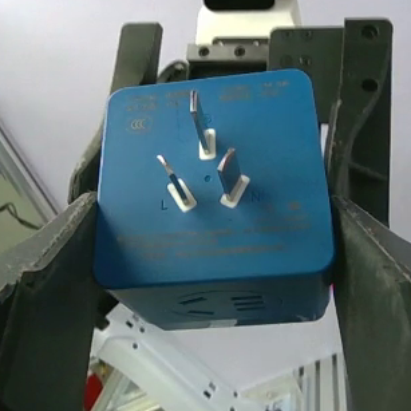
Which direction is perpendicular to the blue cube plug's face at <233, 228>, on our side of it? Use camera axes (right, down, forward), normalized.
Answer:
(-0.16, -0.39, -0.91)
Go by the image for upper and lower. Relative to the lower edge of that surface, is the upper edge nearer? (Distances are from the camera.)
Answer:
No
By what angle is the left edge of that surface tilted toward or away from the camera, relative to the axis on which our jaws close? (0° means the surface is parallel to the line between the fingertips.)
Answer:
7 degrees away from the camera
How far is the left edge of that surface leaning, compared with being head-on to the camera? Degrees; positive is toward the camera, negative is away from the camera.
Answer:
-7
